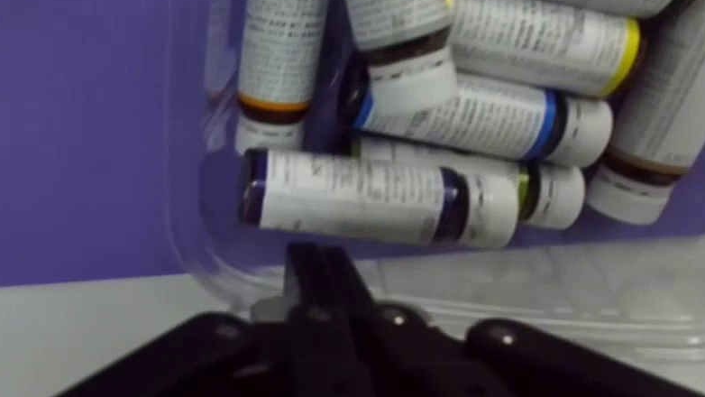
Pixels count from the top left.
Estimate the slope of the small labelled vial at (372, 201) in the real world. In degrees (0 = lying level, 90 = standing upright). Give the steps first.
Ends: right (517, 221); left (241, 183)
Axis, left to right (right, down, forward): (0.93, 0.13, 0.34)
Up: (0.12, 0.48, -0.87)
Result: 6 degrees

